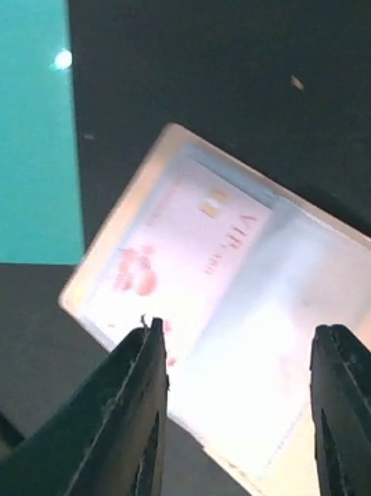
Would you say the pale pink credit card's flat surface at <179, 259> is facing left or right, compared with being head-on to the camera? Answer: Left
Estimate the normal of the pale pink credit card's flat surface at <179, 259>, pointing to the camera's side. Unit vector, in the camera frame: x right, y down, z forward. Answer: [-0.48, -0.14, -0.86]
